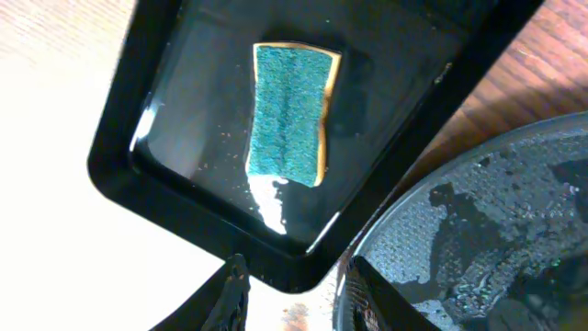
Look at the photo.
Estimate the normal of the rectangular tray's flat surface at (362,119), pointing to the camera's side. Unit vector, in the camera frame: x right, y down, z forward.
[-0.12, 0.34, -0.93]
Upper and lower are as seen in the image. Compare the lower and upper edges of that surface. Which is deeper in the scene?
lower
